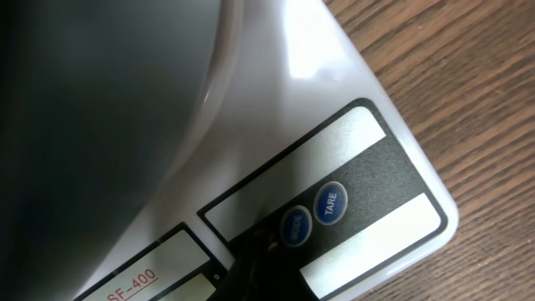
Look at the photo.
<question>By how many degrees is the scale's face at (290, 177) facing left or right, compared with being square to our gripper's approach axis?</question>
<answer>1 degree left</answer>
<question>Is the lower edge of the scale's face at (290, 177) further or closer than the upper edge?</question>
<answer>Further</answer>
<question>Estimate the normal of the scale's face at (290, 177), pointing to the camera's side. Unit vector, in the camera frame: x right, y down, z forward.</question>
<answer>x=-0.03, y=0.22, z=-0.97</answer>
